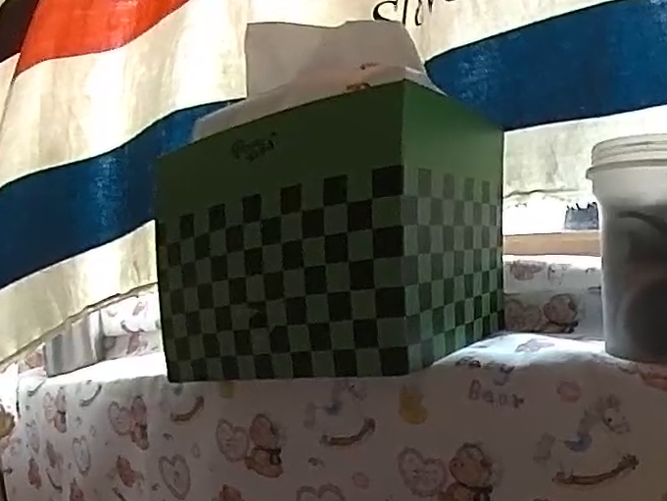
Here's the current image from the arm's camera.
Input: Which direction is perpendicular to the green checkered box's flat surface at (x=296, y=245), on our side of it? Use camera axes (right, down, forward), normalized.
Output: x=-0.57, y=0.04, z=-0.82
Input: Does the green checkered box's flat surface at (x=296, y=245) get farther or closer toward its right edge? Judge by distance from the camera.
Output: closer
